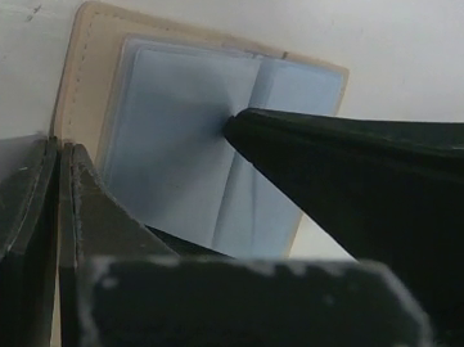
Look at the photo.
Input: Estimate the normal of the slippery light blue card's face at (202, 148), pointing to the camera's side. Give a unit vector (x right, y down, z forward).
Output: (0.78, 0.36, -0.51)
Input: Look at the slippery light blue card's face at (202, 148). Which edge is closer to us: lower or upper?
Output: Upper
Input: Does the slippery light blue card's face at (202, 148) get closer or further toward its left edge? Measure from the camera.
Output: Closer
